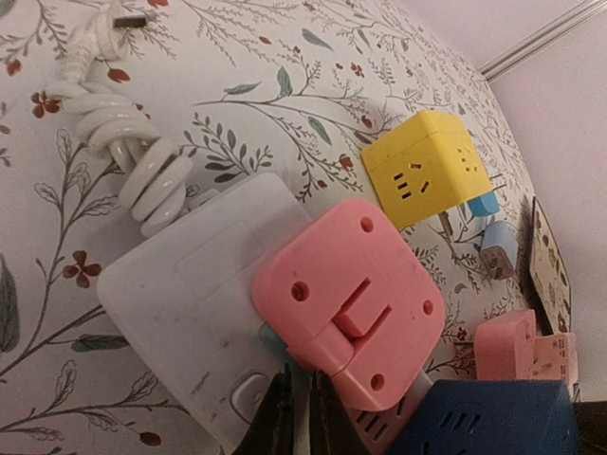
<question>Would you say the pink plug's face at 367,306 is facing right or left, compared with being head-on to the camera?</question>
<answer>right</answer>
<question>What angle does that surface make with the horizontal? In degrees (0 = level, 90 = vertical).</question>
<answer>8°</answer>
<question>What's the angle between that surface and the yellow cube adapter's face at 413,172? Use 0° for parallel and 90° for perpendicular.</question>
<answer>83°</answer>
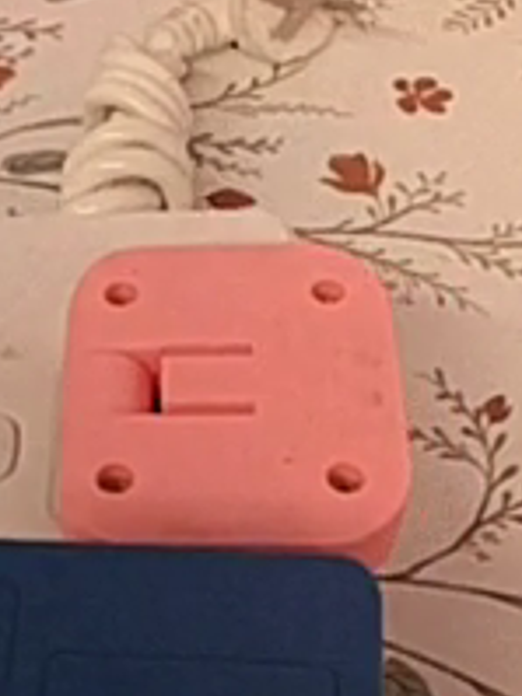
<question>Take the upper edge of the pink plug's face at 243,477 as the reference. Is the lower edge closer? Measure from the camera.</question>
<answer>yes</answer>
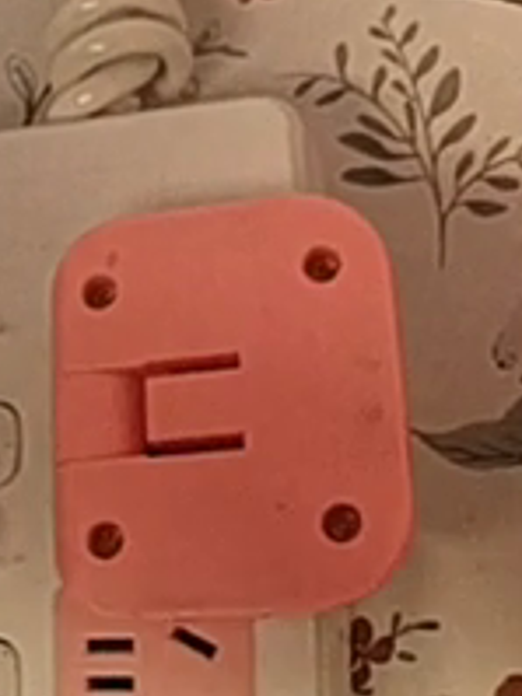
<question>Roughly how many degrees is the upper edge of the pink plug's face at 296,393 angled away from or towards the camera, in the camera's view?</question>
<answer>away by 12°</answer>
